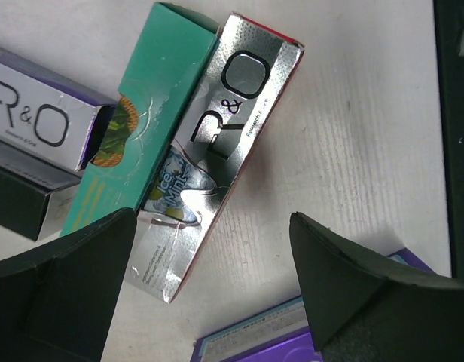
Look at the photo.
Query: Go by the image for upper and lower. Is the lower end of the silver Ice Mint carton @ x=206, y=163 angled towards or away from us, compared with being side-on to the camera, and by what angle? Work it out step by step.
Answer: Ends: lower x=146, y=293; upper x=268, y=27
Axis, upper to lower (right, down, forward): (-0.43, 0.87, 0.24)
Result: 16° away from us.
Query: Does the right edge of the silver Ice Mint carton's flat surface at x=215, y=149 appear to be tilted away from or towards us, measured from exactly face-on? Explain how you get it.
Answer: Normal (right, down, forward): (-0.09, 0.21, -0.97)
Result: Towards us.
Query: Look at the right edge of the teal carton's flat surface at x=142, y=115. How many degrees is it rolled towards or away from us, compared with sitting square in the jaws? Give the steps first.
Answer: Normal (right, down, forward): (-0.10, 0.20, -0.97)
Line between the fingertips: (1.00, 0.01, 0.02)
Result: 7° towards us.
